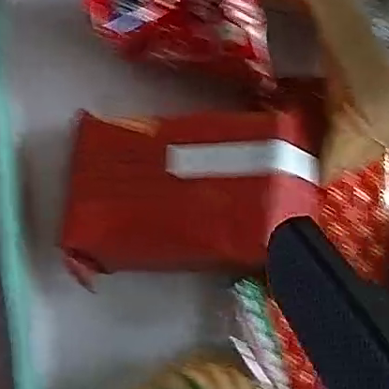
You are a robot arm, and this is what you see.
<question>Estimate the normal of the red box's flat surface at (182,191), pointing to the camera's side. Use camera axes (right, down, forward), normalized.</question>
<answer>x=-0.05, y=-0.30, z=-0.95</answer>
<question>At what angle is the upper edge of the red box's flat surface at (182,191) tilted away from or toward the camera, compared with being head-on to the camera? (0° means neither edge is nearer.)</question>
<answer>18° away</answer>
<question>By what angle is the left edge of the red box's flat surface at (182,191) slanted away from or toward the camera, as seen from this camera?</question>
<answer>4° away</answer>
